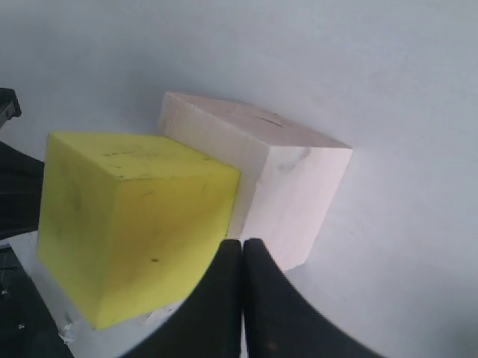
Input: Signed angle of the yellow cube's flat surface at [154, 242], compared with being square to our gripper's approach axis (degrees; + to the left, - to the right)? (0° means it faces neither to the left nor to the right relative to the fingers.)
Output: -43
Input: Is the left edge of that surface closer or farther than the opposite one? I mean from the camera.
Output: Closer.
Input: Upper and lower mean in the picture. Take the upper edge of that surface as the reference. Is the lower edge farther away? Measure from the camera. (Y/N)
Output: Y
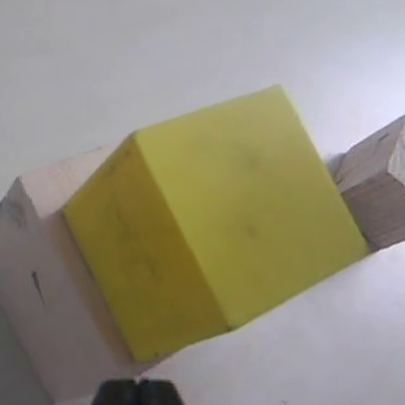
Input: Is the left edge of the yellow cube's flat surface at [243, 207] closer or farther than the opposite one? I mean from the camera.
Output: Closer.
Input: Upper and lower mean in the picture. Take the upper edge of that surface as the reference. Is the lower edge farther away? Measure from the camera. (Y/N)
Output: N
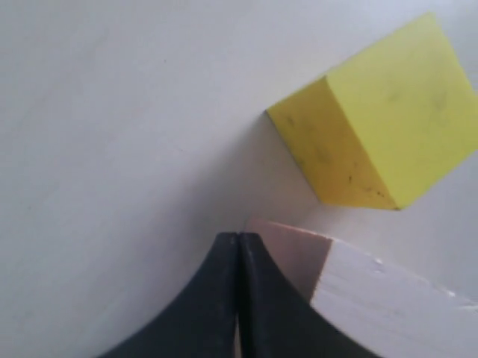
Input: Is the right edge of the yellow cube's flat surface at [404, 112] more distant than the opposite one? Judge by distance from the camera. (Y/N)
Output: Y
